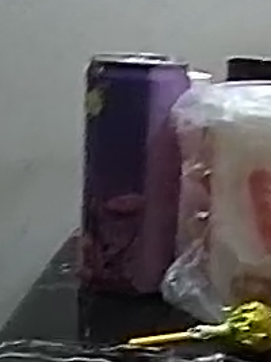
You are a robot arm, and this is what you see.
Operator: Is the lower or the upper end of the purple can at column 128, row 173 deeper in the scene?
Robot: the lower end
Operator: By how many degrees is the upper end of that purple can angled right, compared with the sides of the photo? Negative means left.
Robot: -1
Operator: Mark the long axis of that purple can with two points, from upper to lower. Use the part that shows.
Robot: column 125, row 54 and column 130, row 295
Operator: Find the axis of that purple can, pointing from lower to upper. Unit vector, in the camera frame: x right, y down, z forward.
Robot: (-0.01, -0.98, -0.21)
